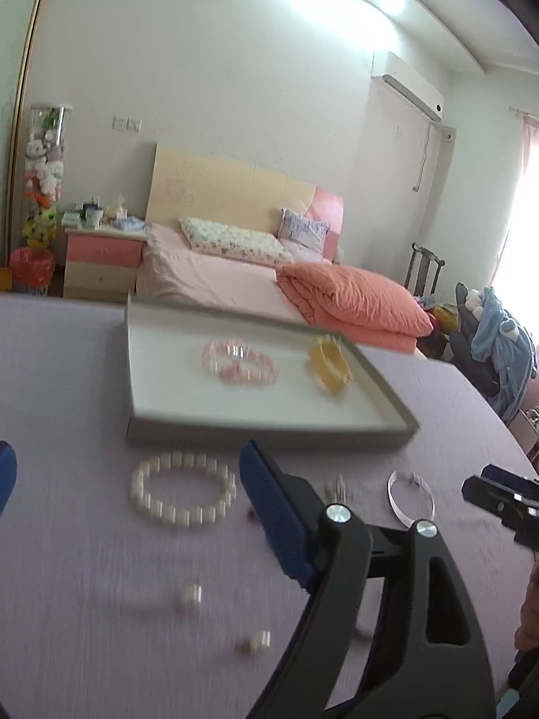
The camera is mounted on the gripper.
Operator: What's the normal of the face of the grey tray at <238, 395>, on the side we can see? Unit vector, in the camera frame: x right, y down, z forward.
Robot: [0.38, -0.79, -0.48]
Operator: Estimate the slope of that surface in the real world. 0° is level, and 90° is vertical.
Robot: 2 deg
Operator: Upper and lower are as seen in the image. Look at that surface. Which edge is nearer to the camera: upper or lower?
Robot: lower
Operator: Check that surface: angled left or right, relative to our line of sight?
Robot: right
